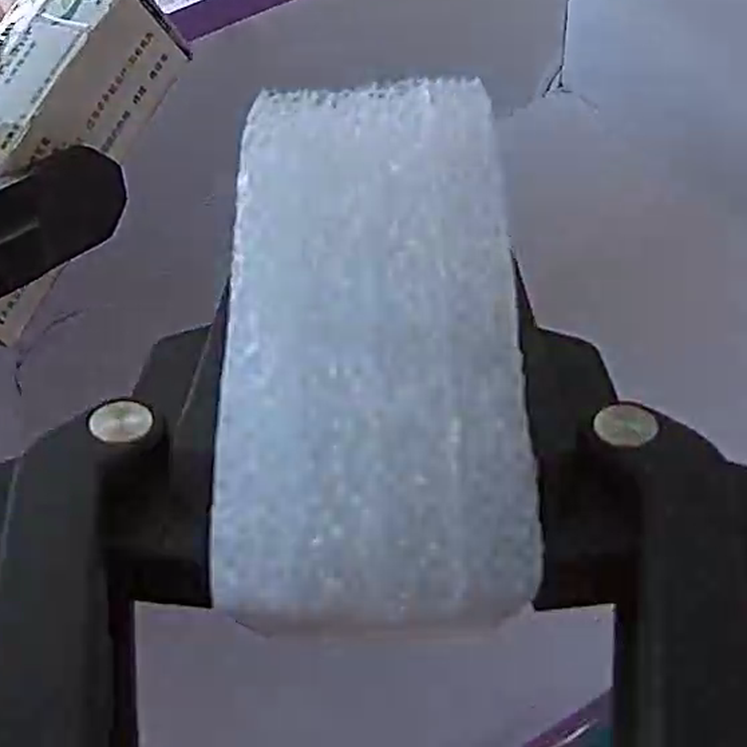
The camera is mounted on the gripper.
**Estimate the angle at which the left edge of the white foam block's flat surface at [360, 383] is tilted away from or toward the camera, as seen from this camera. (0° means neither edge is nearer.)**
2° away.

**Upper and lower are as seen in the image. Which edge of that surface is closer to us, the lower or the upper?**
Lower.

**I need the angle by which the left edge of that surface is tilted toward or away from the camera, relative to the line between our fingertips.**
1° away.

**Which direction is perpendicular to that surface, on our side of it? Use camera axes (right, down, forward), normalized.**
(-0.01, -0.35, -0.94)

